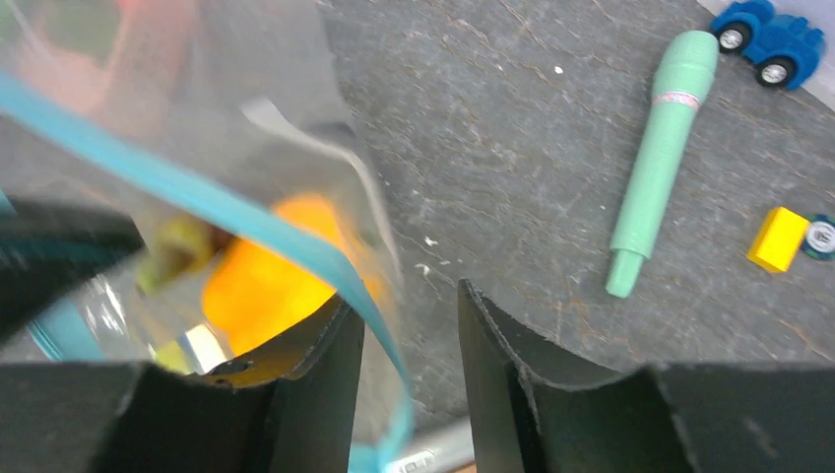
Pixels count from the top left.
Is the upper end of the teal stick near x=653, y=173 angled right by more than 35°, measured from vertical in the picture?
Nope.
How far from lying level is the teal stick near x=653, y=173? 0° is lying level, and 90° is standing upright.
4°.
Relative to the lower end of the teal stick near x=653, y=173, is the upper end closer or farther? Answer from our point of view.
Farther.
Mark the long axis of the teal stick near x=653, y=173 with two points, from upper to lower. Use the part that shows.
x=696, y=31 and x=616, y=296
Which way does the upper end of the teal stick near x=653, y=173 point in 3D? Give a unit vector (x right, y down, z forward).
(0.33, -0.94, 0.10)
